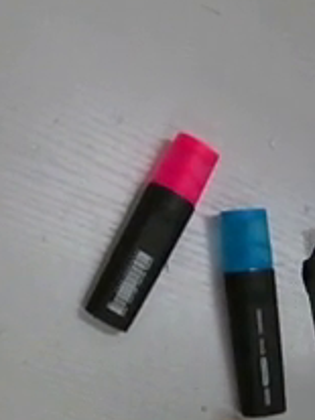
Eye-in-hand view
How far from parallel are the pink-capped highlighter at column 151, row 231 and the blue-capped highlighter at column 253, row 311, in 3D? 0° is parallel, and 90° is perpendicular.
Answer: 35 degrees
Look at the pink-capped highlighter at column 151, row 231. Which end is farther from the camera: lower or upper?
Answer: the upper end
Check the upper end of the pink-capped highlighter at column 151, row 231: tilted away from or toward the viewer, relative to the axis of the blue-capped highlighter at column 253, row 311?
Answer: away from the viewer
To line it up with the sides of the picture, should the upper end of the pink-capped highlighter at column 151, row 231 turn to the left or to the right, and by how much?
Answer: turn it 28 degrees to the left
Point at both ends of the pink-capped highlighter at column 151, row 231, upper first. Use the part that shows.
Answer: column 200, row 141 and column 102, row 322
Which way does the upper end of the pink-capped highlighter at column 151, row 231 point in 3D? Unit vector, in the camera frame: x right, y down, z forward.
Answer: [0.46, -0.85, 0.28]
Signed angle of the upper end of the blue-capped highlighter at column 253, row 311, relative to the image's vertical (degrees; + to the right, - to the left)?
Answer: -6
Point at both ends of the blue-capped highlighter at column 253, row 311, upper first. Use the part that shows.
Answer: column 241, row 210 and column 264, row 416
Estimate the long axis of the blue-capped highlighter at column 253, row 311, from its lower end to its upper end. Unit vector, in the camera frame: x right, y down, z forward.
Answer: [-0.10, -0.99, 0.09]
